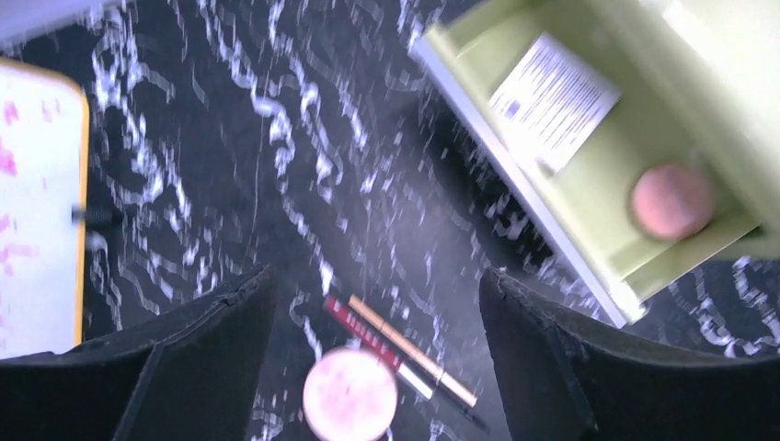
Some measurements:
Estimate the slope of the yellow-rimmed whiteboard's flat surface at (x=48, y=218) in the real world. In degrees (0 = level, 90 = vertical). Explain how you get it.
Normal (right, down, forward): [0.83, -0.09, -0.56]
Up: [0.01, -0.11, -0.99]
Result: 55 degrees
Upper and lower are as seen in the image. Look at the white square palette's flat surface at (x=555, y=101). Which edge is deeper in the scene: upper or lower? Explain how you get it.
Normal (right, down, forward): [-0.04, -0.07, -1.00]
Result: the upper edge
